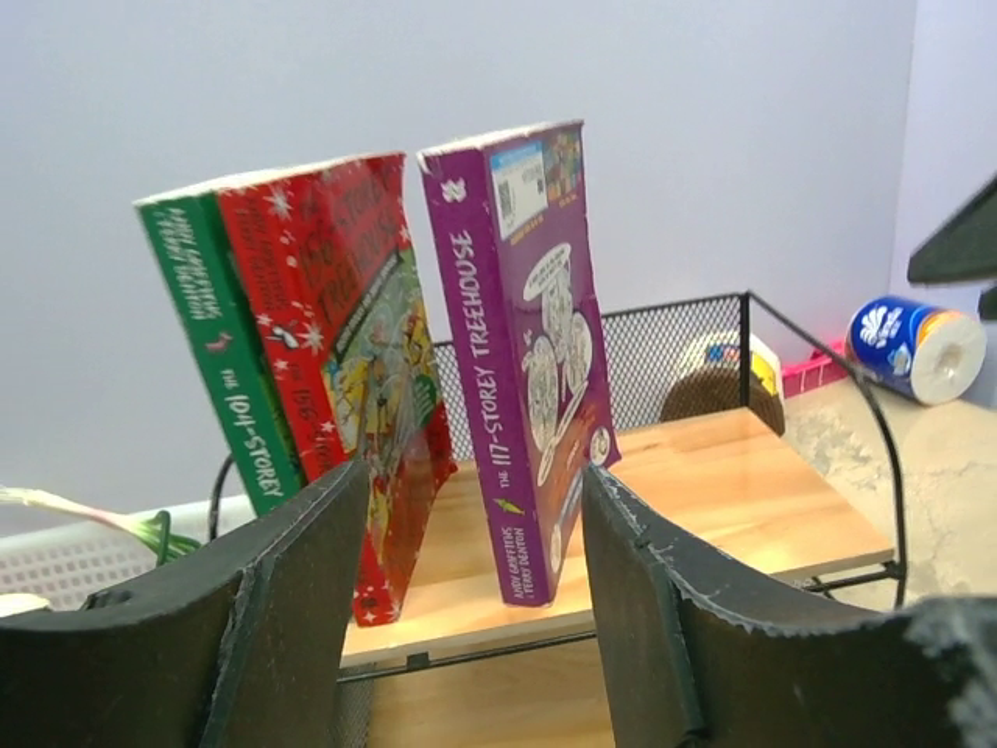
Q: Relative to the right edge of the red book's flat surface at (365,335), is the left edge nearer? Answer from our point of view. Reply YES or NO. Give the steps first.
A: Normal (right, down, forward): x=0.98, y=-0.08, z=-0.17
Result: YES
